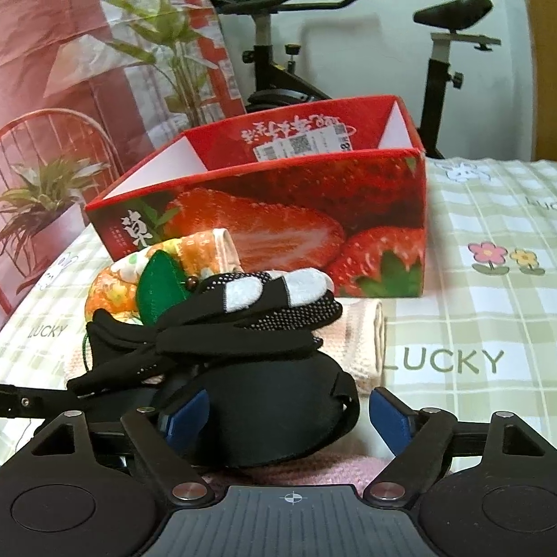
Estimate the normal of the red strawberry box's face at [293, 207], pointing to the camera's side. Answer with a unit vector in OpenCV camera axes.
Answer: x=-0.25, y=0.65, z=-0.72
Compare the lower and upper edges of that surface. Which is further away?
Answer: The lower edge.
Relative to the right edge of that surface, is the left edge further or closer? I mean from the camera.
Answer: Further.
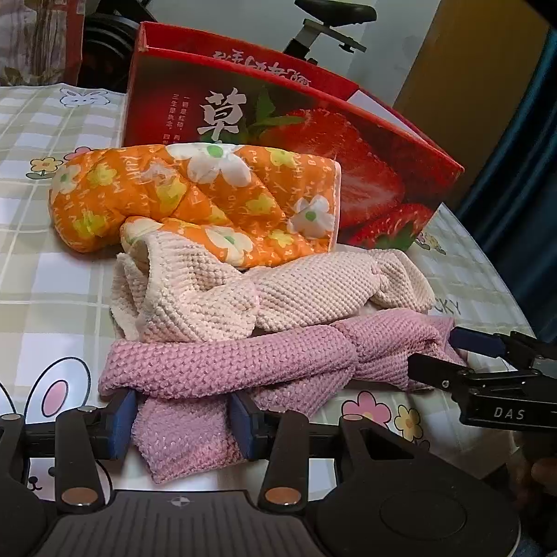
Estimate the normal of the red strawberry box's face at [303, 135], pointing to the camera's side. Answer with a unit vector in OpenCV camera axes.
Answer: x=0.25, y=0.74, z=-0.63
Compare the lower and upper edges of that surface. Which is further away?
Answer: The lower edge.
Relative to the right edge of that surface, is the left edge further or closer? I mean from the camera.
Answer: Closer.
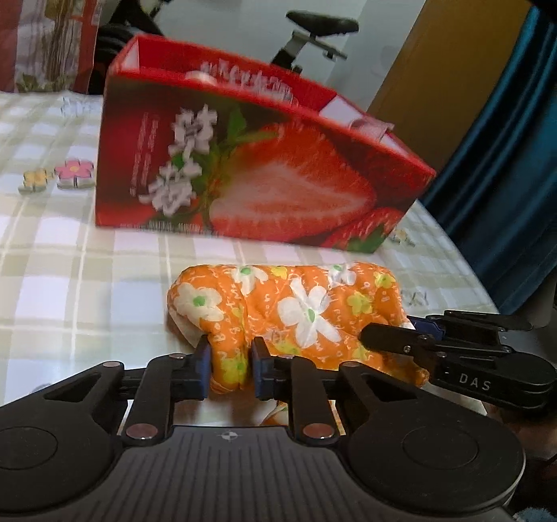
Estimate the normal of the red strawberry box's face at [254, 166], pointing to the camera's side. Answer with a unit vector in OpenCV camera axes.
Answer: x=0.29, y=0.74, z=-0.60
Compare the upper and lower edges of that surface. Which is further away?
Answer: The lower edge.
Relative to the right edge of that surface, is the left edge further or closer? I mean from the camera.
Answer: Closer.
